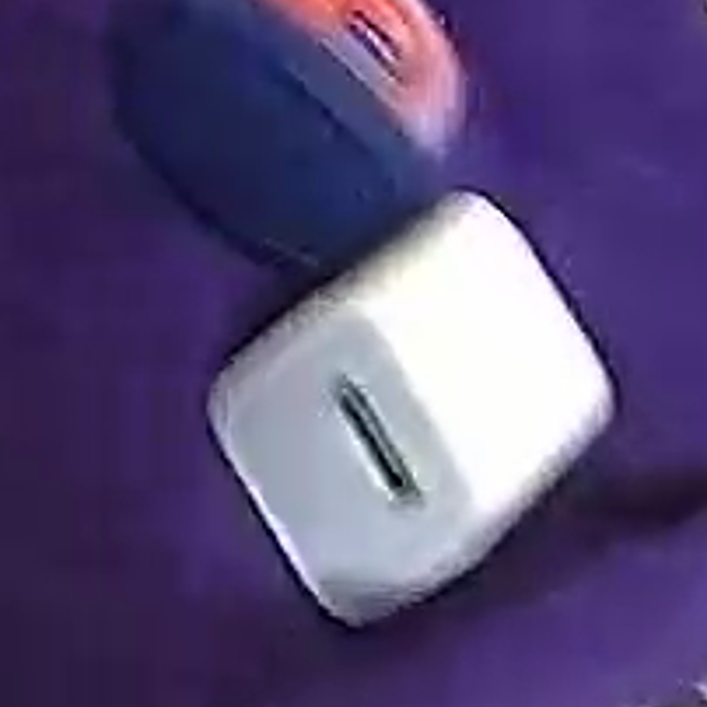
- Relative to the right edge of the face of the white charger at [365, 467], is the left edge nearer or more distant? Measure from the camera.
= more distant
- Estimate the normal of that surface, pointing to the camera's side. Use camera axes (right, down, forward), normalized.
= x=-0.47, y=0.32, z=-0.82
